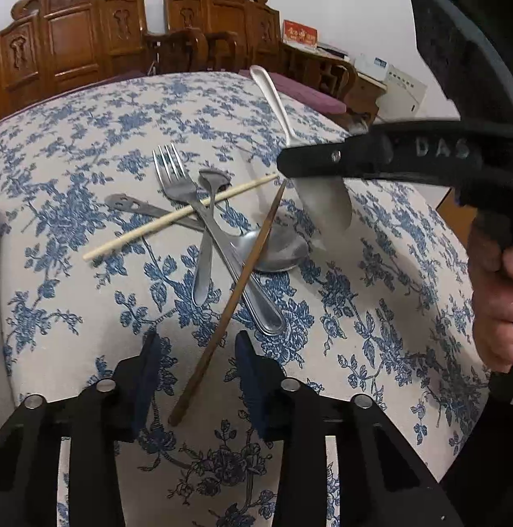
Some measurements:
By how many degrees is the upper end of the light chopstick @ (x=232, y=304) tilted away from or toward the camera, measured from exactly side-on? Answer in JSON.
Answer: {"direction": "away", "degrees": 33}
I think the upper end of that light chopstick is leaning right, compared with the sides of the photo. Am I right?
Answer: Yep.
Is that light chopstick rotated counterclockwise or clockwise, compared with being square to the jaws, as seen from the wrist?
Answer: Clockwise.
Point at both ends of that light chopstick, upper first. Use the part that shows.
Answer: (x=285, y=178) and (x=171, y=425)
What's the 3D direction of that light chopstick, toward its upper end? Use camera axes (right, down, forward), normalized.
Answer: [0.32, -0.75, 0.57]
